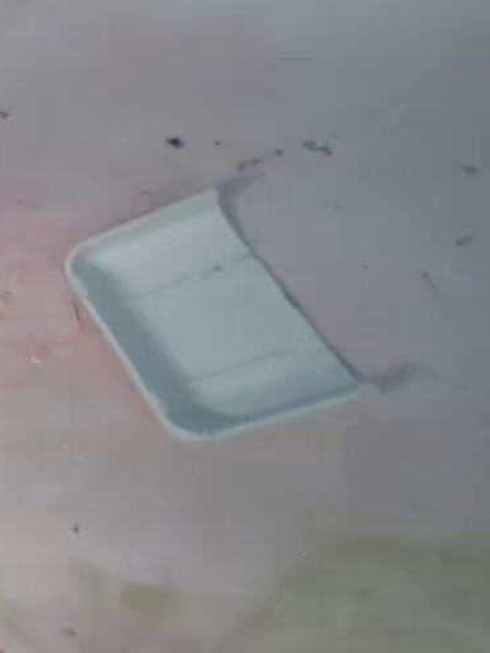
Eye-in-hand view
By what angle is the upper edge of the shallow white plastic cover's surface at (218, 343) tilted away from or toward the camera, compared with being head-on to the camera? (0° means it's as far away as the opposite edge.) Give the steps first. Normal (right, down, forward): (0.02, -0.34, -0.94)
Result: 19° away from the camera
